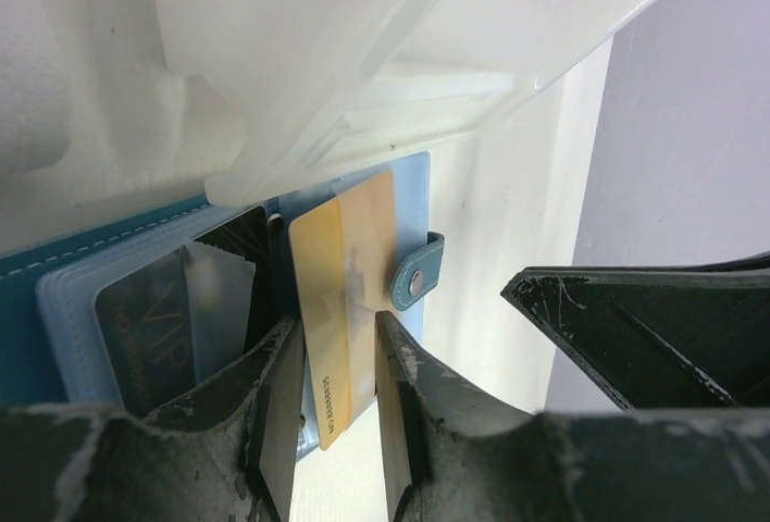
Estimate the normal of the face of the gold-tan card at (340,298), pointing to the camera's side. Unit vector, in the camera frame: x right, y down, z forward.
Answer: (0.82, 0.20, -0.54)
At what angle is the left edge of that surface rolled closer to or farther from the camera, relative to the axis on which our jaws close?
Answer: closer to the camera by 50 degrees
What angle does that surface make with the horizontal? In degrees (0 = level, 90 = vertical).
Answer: 1 degree
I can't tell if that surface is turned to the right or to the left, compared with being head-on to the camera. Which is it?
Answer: to the right
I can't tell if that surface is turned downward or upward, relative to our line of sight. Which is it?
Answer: downward
